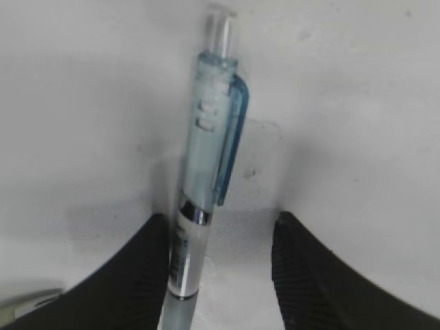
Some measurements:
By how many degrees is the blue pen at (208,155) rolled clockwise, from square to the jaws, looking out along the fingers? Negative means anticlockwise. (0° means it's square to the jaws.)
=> 10
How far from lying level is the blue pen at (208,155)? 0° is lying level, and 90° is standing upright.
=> 5 degrees.
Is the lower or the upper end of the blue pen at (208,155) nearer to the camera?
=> The upper end.
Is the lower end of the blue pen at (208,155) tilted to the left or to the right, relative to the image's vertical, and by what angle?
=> To the left by 10 degrees.
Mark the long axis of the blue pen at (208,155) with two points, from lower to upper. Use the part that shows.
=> (181,303) and (233,9)
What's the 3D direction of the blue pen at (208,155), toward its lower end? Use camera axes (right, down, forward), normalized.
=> x=-0.18, y=0.90, z=0.39
